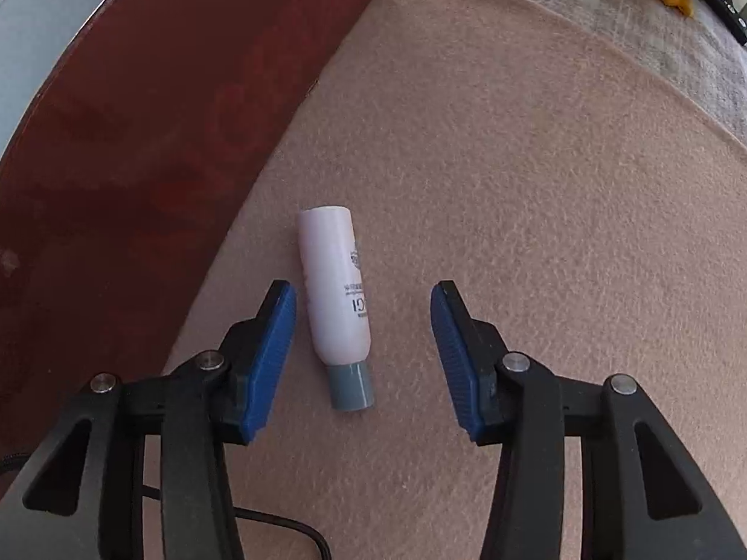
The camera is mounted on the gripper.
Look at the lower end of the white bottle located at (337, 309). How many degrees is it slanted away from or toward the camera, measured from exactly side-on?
4 degrees away from the camera.
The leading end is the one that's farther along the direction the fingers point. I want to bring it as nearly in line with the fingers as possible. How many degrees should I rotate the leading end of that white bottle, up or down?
Turn it 62 degrees down.
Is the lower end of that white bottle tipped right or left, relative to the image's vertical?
Right.
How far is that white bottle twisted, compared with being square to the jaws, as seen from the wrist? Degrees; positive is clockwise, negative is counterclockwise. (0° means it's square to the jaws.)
-10
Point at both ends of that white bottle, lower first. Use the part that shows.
(354, 410) and (323, 206)
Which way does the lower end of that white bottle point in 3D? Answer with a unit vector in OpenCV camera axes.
(0.15, 0.99, 0.00)
